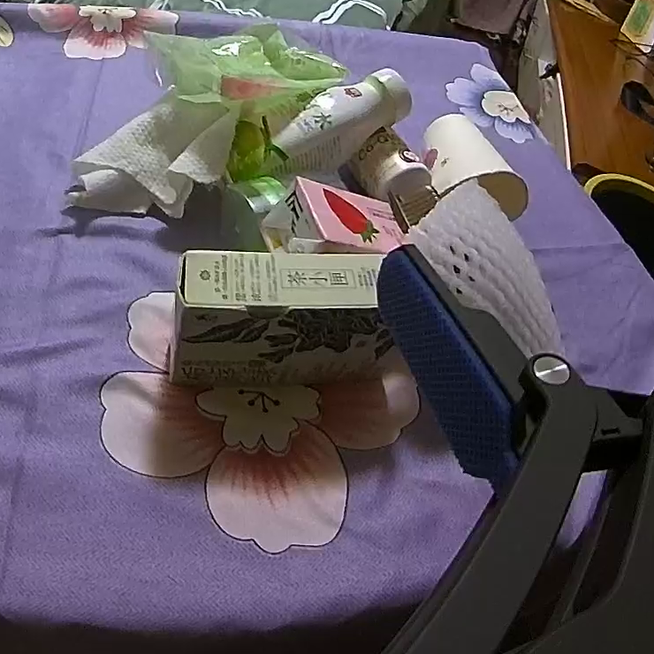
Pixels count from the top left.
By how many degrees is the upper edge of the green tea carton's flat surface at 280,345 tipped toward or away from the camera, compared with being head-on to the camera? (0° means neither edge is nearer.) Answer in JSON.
{"direction": "toward", "degrees": 57}
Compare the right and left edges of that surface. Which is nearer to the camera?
The left edge.
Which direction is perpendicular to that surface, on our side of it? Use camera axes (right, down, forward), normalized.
[0.17, 0.82, -0.55]
